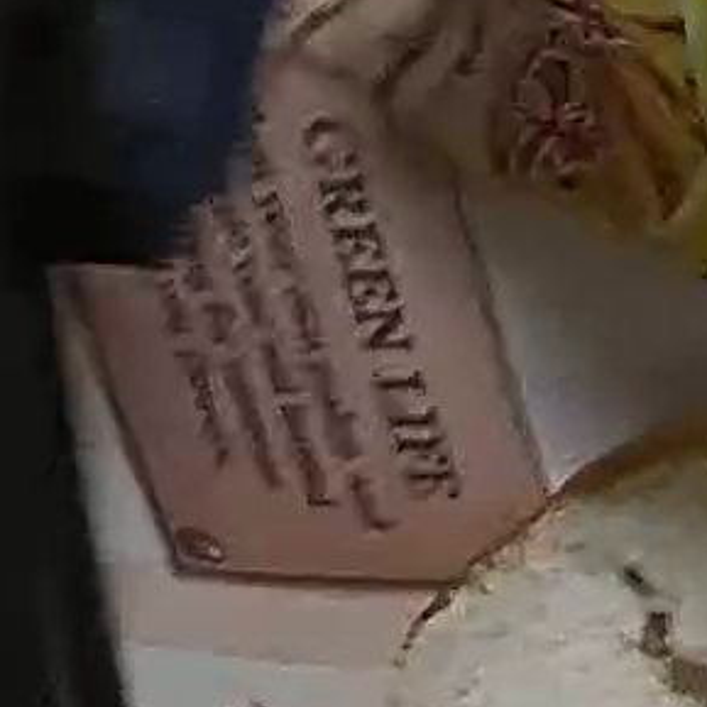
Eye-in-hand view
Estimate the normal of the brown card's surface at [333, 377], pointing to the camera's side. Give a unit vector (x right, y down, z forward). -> x=-0.35, y=0.48, z=-0.81
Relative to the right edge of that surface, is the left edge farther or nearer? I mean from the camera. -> Farther.
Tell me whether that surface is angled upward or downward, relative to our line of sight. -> Down.
